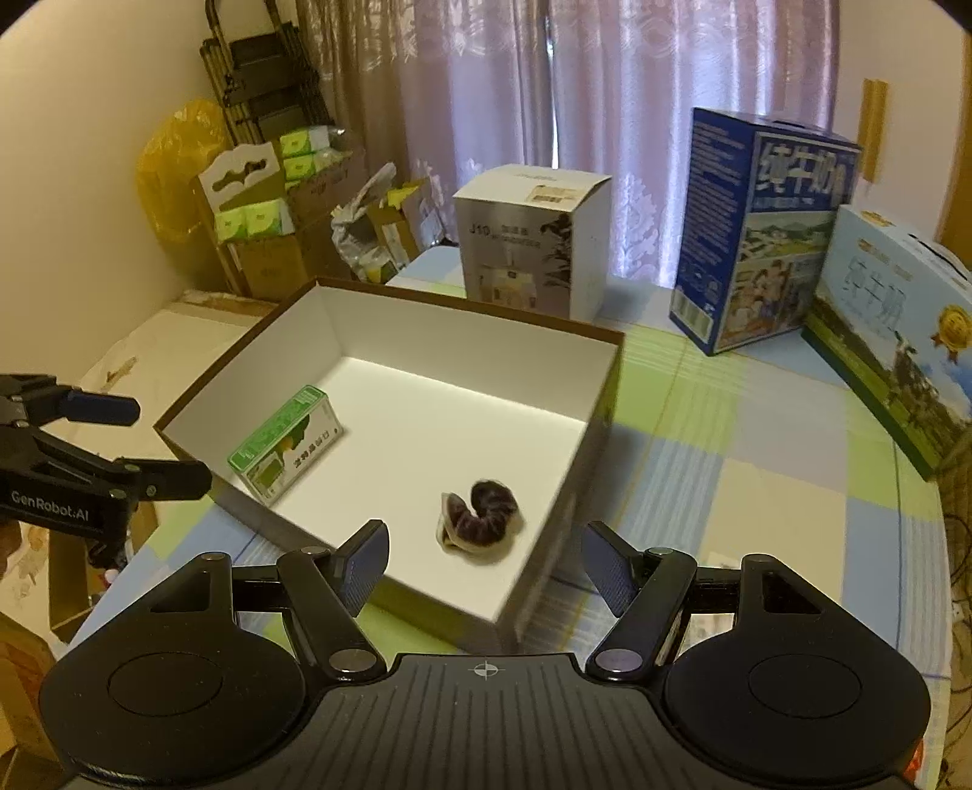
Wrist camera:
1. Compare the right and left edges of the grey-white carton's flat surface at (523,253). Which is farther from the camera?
the left edge
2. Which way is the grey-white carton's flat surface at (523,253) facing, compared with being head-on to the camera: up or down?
down
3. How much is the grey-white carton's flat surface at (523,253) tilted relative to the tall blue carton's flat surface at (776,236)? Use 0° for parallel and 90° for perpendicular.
48 degrees
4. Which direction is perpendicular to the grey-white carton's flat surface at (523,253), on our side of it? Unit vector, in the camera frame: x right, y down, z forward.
(-0.50, 0.63, -0.60)
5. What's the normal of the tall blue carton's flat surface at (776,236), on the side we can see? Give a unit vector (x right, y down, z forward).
(0.31, 0.64, -0.70)
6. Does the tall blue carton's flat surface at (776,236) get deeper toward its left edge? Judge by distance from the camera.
nope
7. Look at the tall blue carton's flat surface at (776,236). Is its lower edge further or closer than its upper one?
further
